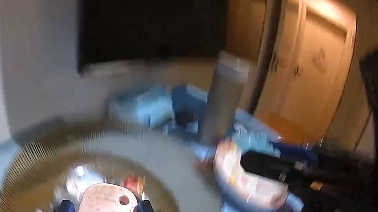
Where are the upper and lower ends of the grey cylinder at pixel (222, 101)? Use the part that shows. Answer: (236, 56) and (205, 145)
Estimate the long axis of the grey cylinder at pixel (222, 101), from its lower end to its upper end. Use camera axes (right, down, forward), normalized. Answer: (0.27, -0.88, -0.40)
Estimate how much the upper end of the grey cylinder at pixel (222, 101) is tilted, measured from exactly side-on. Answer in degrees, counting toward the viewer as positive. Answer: 20
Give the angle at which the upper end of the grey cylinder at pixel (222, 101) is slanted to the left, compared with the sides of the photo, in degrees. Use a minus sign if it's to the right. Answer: -19
